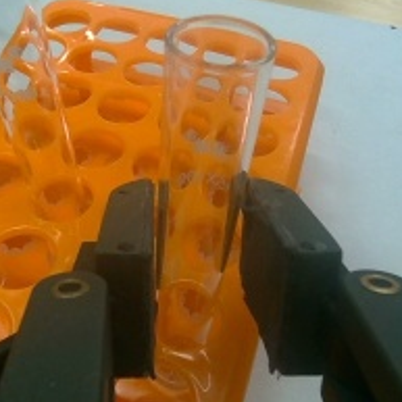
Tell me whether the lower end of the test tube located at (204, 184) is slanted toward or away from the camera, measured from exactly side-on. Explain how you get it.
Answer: Ends: lower (181, 342); upper (228, 16)
Axis, upper to lower (right, down, forward): (-0.13, 0.88, 0.45)
Result: away from the camera
